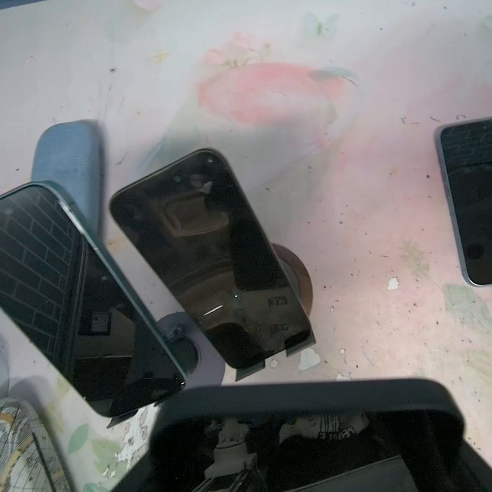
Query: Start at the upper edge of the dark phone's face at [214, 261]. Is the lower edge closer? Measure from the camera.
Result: No.
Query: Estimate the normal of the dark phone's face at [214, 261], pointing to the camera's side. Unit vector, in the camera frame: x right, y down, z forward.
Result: [-0.03, 0.44, -0.90]
